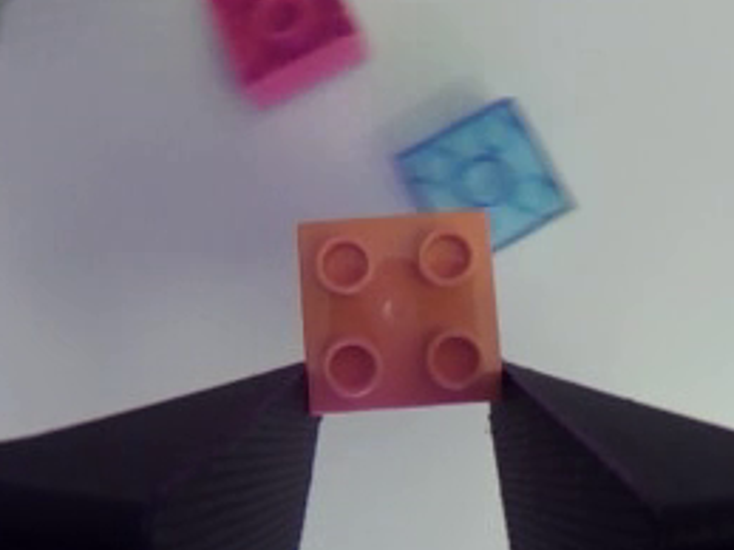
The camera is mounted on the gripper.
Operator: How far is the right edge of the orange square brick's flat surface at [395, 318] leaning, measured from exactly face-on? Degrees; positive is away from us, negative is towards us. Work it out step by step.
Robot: Normal (right, down, forward): [-0.05, -0.03, -1.00]
Result: 0
